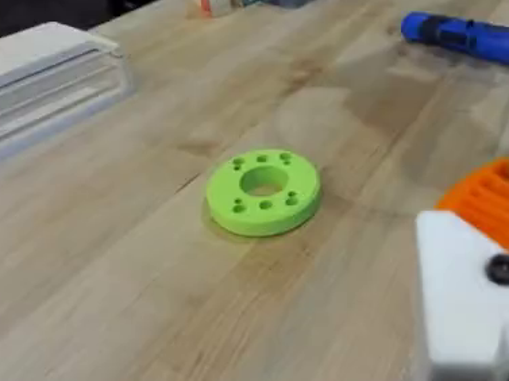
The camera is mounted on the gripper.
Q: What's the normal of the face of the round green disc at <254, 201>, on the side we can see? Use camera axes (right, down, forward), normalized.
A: [-0.12, -0.72, -0.68]
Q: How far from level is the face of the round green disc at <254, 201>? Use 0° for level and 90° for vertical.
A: 2 degrees
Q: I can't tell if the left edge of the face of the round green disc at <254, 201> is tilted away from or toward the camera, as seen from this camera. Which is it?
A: away
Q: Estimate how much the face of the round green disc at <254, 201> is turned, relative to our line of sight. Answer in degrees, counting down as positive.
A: -46
